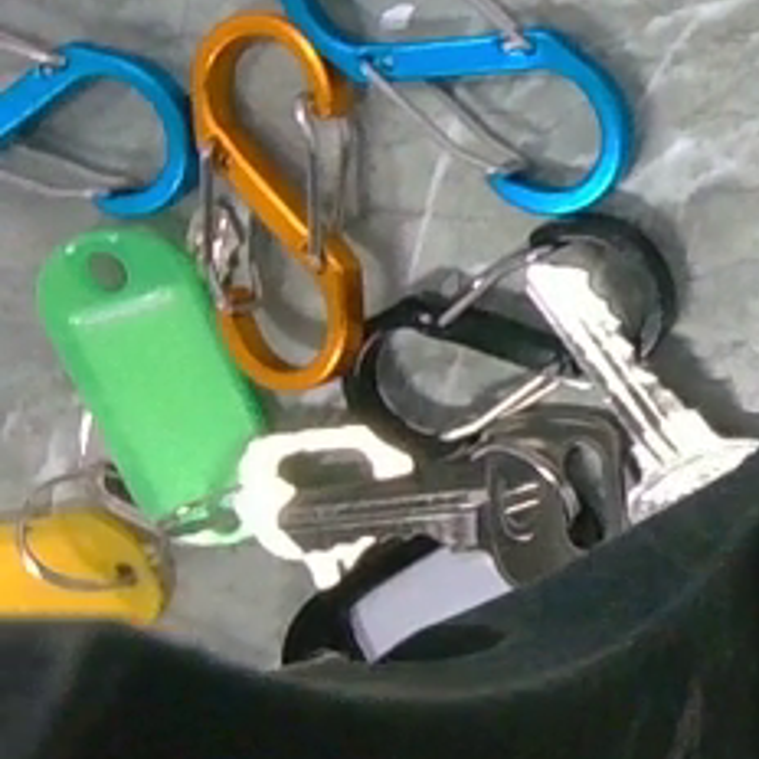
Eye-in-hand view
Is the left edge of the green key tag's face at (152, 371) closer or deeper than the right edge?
deeper

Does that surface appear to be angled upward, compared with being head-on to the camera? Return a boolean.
false

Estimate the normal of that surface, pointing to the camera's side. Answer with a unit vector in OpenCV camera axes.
[-0.44, 0.31, -0.84]

